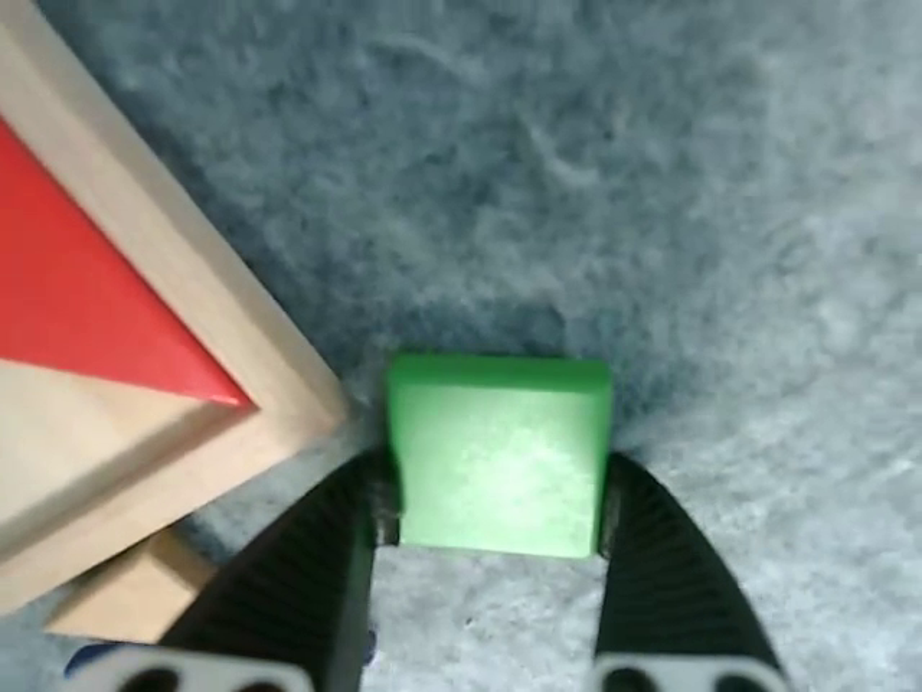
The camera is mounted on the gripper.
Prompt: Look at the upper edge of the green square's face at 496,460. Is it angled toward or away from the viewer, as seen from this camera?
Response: toward the viewer

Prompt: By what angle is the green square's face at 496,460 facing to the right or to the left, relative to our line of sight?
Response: 6° to the left

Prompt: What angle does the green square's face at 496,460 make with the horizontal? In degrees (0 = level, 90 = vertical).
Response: 5°

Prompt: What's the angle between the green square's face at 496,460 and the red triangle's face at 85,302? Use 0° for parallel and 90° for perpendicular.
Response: 7°

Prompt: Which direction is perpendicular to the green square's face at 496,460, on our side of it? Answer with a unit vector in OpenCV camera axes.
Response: [-0.13, 0.38, -0.91]

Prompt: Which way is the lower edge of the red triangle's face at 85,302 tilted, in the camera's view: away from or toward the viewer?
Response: away from the viewer

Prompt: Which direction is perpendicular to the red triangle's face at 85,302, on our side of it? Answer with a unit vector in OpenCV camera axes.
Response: [-0.02, 0.41, -0.91]

